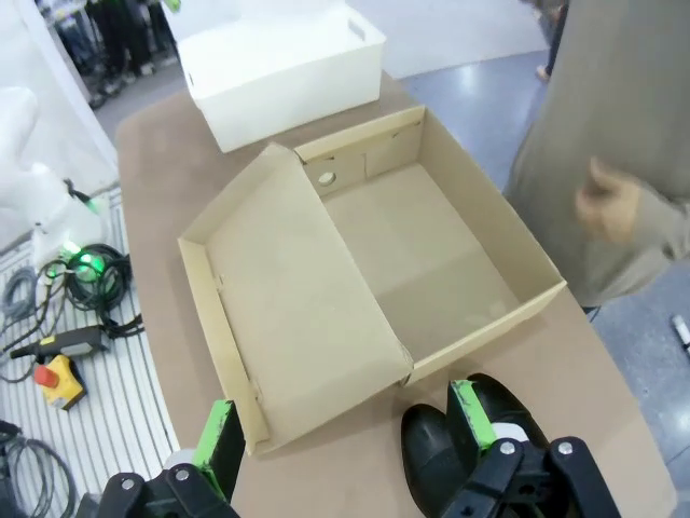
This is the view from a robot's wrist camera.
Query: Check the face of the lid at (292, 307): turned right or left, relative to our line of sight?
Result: left
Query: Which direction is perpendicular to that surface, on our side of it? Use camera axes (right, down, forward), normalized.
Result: x=-0.57, y=-0.17, z=-0.81
